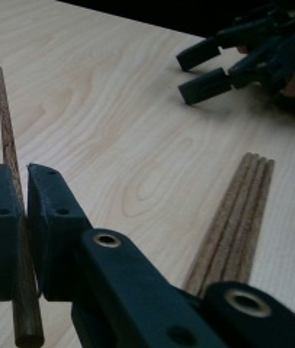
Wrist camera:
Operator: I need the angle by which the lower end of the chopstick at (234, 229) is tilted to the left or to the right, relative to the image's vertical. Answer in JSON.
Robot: {"direction": "left", "degrees": 22}
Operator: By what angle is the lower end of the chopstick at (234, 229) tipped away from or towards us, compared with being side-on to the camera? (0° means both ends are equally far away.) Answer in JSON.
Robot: {"direction": "towards", "degrees": 54}
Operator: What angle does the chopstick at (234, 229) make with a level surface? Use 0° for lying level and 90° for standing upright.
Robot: 0°
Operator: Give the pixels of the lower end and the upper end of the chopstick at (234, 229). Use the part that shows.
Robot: (205, 300) and (264, 155)
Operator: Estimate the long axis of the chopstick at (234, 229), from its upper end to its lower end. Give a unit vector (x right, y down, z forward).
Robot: (-0.35, 0.49, -0.80)
